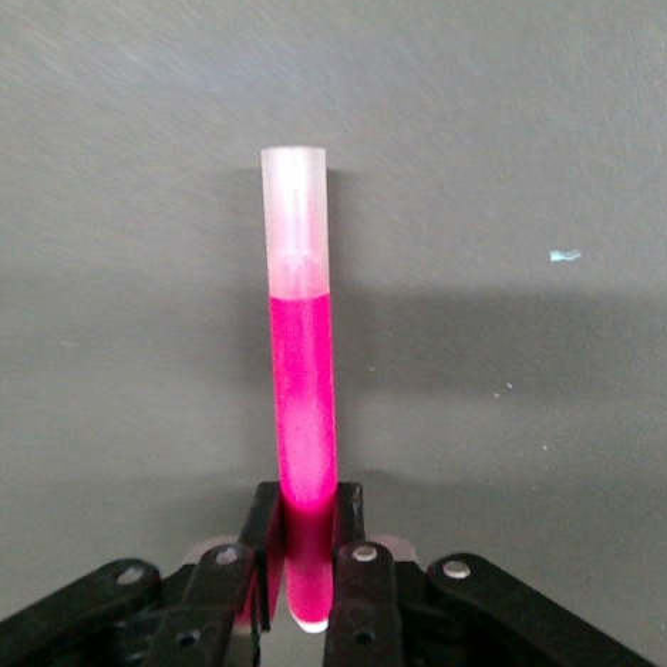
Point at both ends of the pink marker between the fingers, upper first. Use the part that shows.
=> <292, 147> and <315, 632>
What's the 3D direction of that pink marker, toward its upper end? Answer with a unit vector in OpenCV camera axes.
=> [-0.04, -0.98, -0.18]
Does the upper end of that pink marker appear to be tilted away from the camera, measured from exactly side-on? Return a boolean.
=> false
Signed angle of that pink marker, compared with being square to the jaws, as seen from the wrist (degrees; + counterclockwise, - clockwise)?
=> 1
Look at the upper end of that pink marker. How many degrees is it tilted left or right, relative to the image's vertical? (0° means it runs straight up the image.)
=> 3° left
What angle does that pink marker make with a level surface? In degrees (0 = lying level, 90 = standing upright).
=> 4°
